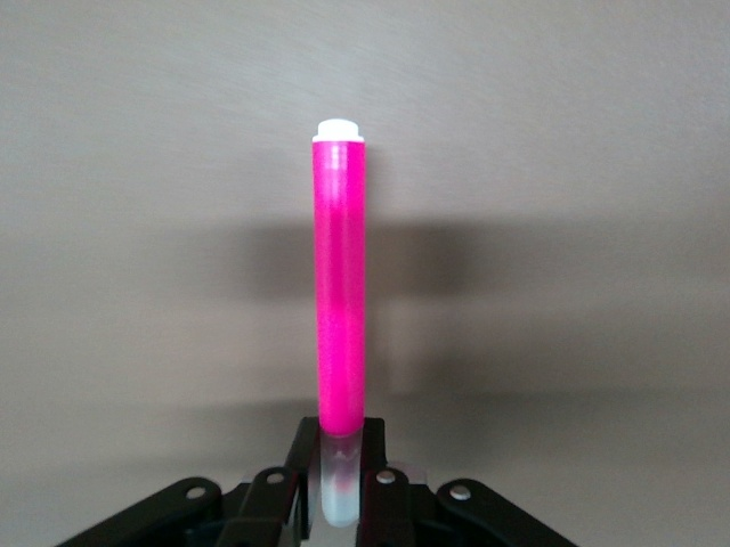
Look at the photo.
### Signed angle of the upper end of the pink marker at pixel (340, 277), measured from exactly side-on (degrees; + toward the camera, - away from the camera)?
19

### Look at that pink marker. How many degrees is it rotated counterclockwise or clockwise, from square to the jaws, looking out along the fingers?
3° clockwise.

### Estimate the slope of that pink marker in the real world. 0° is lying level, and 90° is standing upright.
3°.

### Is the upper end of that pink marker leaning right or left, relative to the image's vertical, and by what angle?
1° right.

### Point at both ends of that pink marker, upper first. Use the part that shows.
(342, 120) and (339, 434)

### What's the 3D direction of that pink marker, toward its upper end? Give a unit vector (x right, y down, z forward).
x=0.02, y=-0.96, z=-0.28

